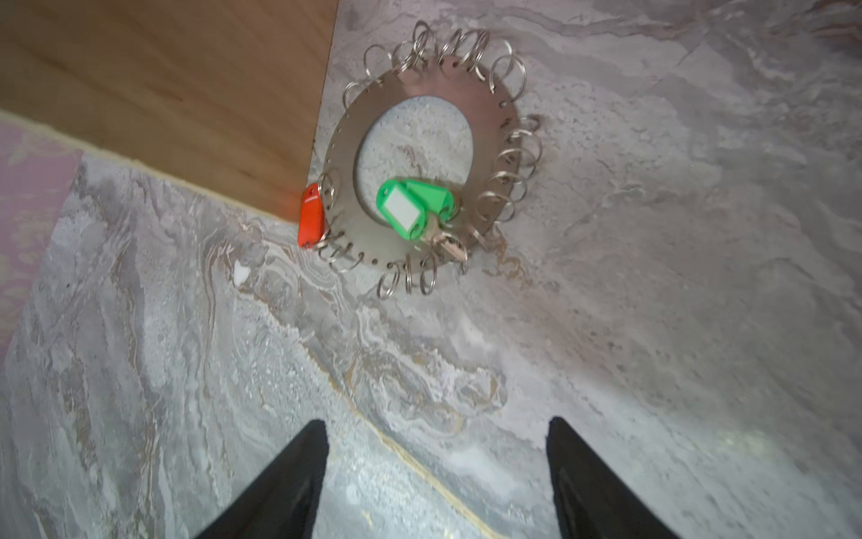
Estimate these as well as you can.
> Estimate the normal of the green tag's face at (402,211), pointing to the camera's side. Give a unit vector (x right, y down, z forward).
(-0.58, -0.12, -0.81)
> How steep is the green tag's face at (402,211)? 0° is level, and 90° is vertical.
13 deg.
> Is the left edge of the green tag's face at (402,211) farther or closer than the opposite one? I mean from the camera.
Farther.
